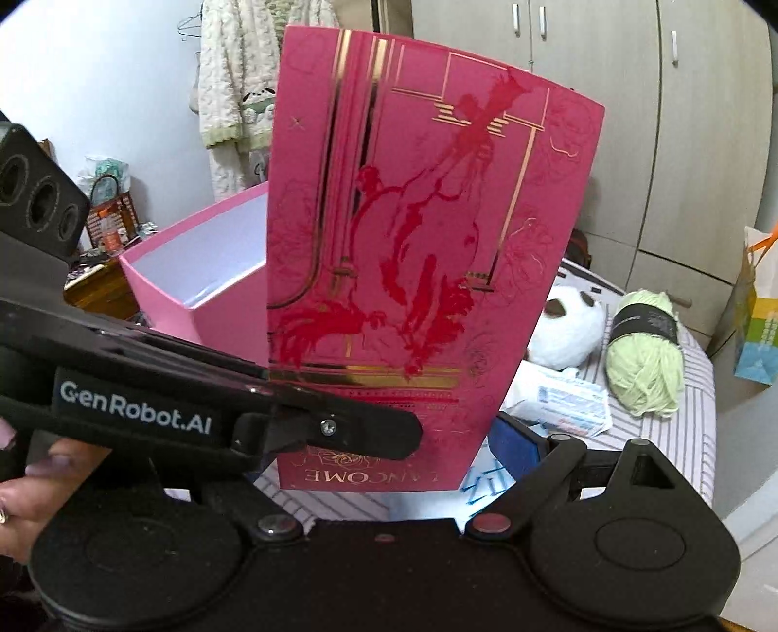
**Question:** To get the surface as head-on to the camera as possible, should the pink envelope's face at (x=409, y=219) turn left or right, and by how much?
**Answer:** Turn it 9° left

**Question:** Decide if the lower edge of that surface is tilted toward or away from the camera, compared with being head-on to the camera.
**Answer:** Away

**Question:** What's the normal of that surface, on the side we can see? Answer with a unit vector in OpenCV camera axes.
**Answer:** (0.10, 0.50, -0.86)

